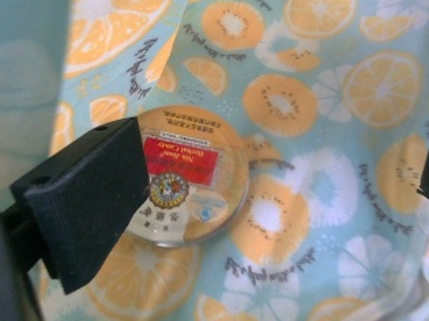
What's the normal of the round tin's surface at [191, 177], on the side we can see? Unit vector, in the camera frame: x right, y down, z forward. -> (-0.03, -0.38, -0.92)
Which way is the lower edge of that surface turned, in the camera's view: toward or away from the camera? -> Toward
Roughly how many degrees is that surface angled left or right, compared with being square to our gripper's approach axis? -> Right by 10 degrees
